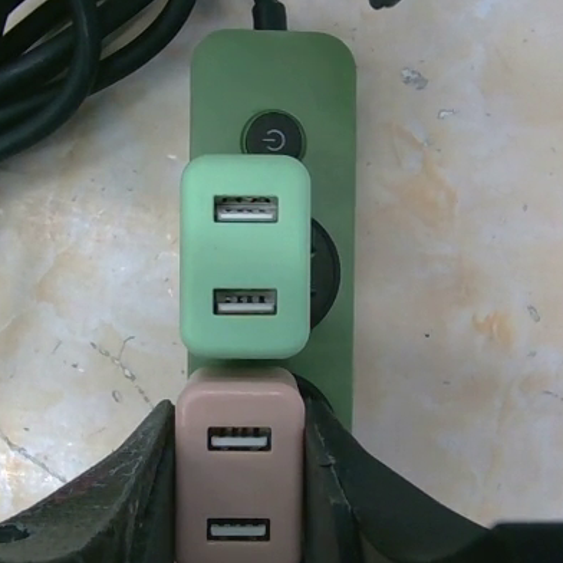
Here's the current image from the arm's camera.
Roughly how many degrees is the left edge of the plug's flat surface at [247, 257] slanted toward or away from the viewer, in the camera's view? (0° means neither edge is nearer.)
toward by 1°
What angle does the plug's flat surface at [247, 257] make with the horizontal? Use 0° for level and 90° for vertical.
1°
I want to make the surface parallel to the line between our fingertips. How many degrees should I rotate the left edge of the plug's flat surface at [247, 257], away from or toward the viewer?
turn it away from the viewer by 2°
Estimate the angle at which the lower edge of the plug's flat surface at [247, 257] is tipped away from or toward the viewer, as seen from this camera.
toward by 5°
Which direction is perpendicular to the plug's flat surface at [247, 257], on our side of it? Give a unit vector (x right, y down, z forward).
(0.08, -0.05, -1.00)
